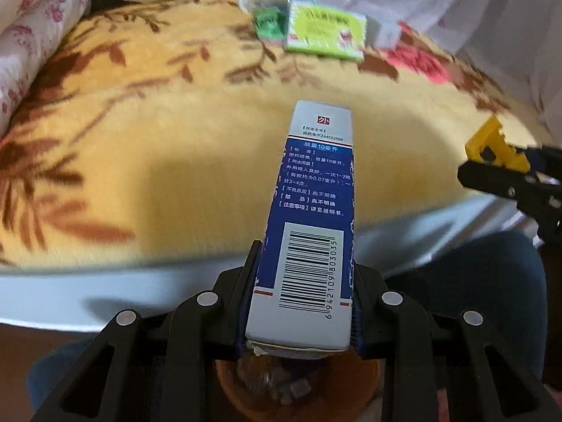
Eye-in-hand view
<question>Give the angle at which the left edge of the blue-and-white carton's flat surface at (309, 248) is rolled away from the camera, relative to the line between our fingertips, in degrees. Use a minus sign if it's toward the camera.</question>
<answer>-6</answer>
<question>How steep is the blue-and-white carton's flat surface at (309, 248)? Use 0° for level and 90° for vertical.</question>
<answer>5°</answer>
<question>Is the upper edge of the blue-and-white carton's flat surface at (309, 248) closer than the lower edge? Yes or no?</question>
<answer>no</answer>
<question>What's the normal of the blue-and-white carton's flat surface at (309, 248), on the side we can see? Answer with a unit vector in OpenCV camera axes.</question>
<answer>(0.06, -0.54, -0.84)</answer>
